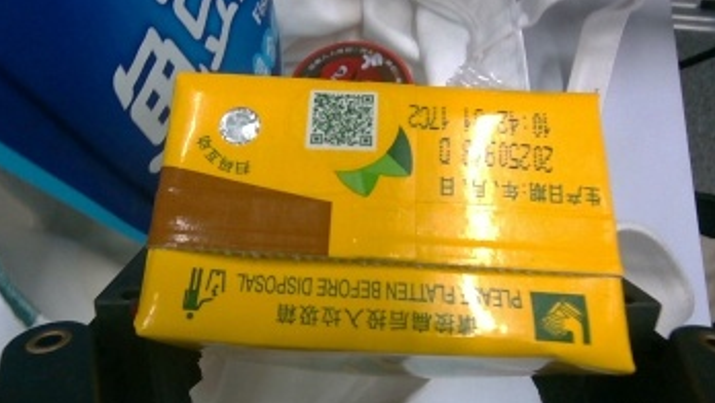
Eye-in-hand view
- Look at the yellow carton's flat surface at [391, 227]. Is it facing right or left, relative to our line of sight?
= right
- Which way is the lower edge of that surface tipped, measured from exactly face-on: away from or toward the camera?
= toward
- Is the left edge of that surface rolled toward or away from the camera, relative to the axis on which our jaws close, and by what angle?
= away by 1 degree
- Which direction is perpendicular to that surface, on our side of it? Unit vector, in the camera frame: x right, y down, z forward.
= (0.07, -0.35, -0.93)
